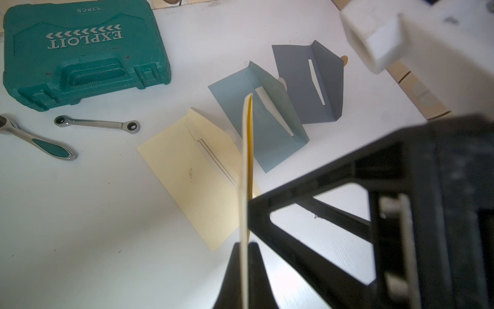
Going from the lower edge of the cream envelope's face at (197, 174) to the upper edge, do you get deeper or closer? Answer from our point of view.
deeper
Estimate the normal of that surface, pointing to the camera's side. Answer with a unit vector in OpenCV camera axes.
[0.14, -0.34, -0.93]
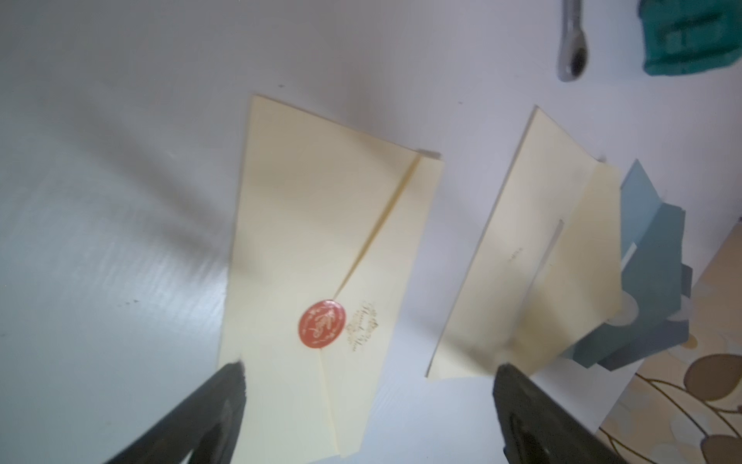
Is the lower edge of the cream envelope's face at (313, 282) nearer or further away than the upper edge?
further away
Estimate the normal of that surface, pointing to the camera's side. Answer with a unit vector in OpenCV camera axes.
[0.40, 0.31, -0.86]
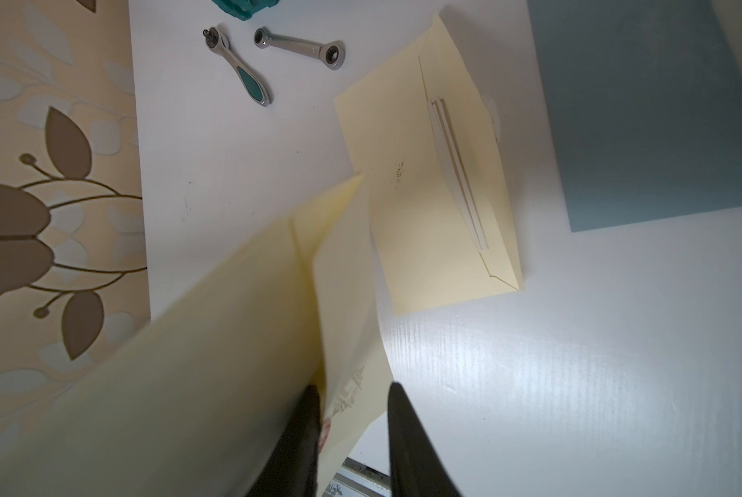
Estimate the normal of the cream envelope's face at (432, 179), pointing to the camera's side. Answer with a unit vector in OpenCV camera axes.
[-0.44, 0.07, -0.90]
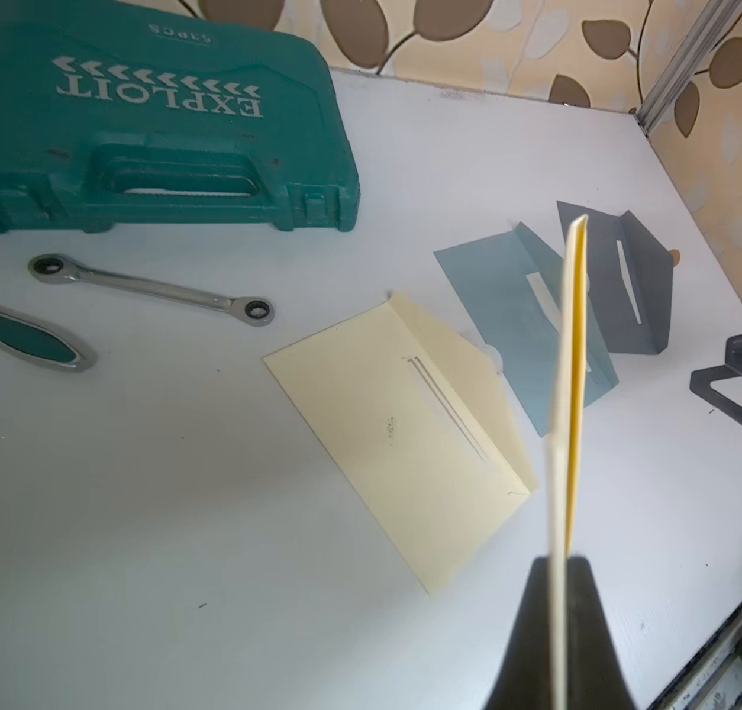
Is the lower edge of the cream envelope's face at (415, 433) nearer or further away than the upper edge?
nearer
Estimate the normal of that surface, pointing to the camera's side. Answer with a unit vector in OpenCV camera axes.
[0.06, -0.42, -0.90]
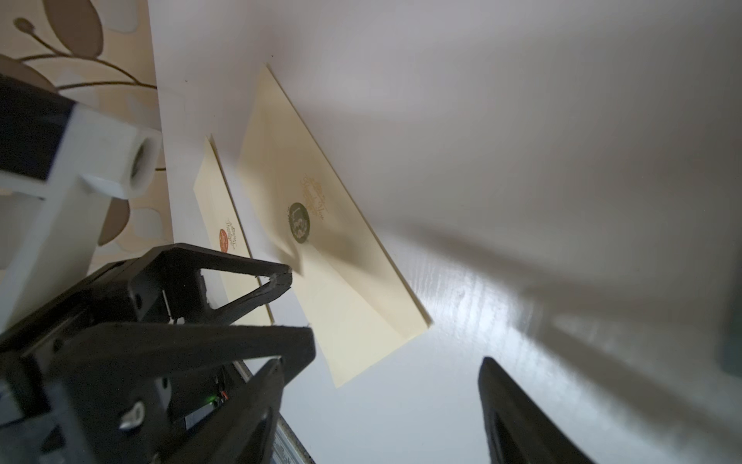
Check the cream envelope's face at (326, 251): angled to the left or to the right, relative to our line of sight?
left
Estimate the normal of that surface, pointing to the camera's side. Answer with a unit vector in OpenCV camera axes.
[-0.67, 0.17, -0.73]
